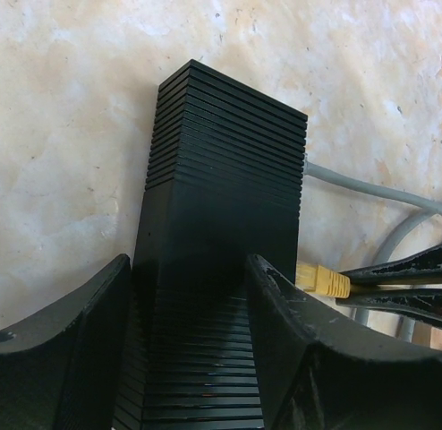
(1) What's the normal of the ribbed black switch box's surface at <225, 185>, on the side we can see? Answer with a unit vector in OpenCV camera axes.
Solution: x=0.54, y=-0.13, z=-0.83
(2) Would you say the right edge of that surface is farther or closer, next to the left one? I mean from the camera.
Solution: farther
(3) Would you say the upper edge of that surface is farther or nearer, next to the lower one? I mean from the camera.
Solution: farther
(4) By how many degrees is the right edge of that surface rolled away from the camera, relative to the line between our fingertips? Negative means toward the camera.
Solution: 28
